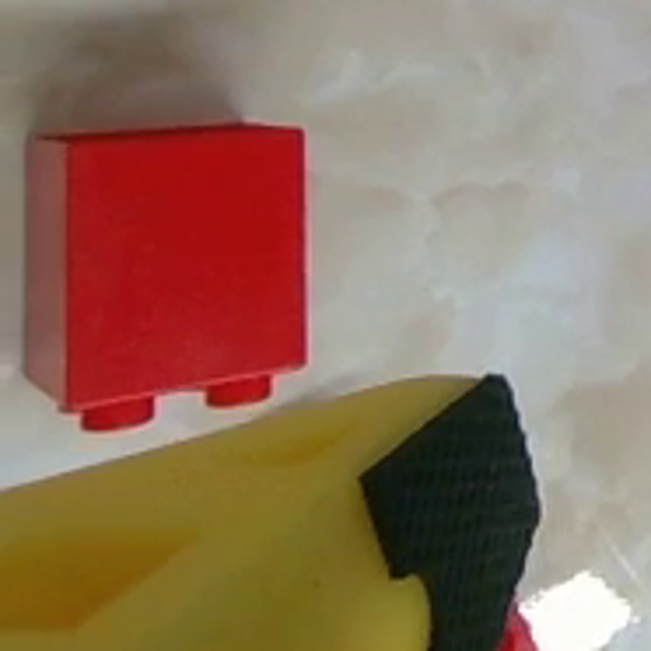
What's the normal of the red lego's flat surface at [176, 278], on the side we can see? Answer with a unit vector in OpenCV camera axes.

x=0.30, y=0.15, z=-0.94

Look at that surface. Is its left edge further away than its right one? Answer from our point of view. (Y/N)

N

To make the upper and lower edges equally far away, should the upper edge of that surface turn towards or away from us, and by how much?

Turn it 7 degrees away from us.

